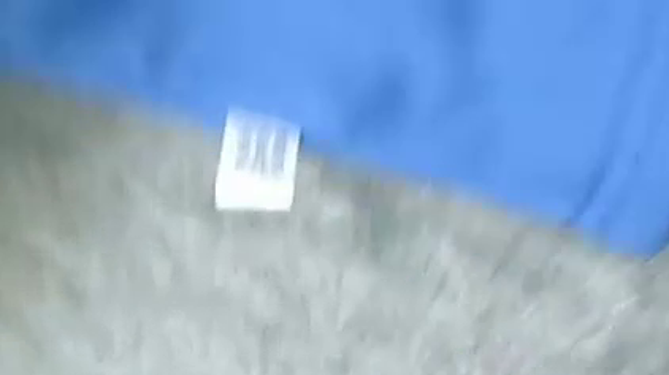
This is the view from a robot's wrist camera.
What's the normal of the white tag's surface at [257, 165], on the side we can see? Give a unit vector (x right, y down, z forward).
(-0.32, 0.38, -0.87)
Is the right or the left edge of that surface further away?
the left edge
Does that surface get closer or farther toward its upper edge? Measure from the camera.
closer
